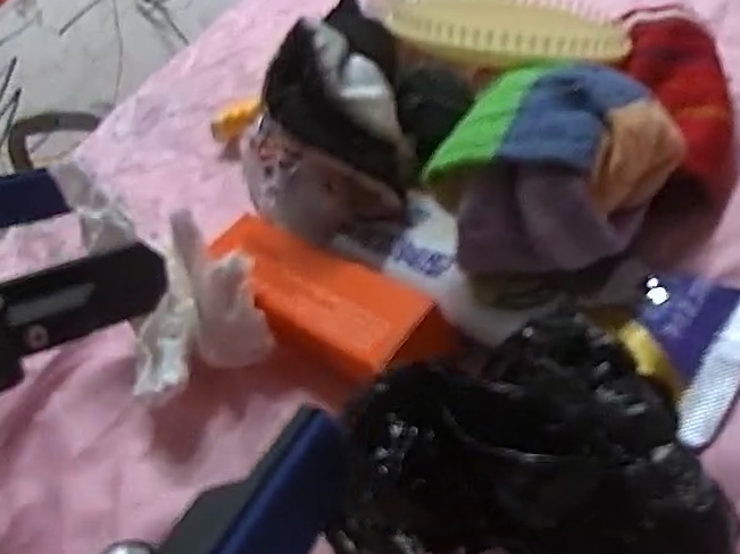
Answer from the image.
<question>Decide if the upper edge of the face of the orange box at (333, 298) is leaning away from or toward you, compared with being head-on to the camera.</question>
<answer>Away</answer>
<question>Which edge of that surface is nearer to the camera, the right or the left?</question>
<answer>Right</answer>
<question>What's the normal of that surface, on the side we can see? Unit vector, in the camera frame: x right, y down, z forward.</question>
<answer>(-0.34, -0.72, -0.61)</answer>
